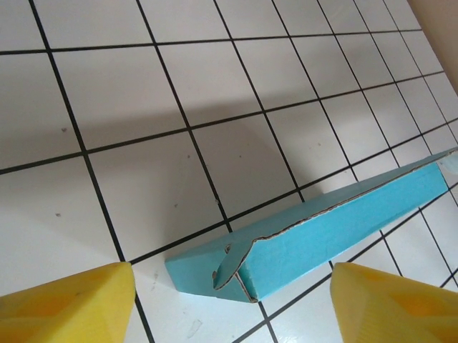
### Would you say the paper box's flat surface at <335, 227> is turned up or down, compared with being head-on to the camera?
Up

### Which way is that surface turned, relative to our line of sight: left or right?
Right

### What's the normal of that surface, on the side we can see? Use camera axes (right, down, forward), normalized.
(0.44, -0.25, -0.87)

